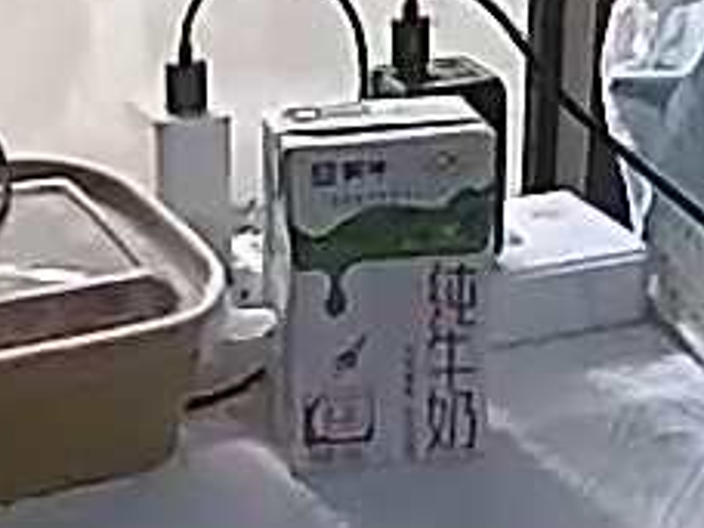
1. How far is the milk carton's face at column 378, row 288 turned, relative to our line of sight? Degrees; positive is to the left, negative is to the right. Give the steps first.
Normal (right, down, forward): x=0.22, y=0.35, z=-0.91
Result: -14
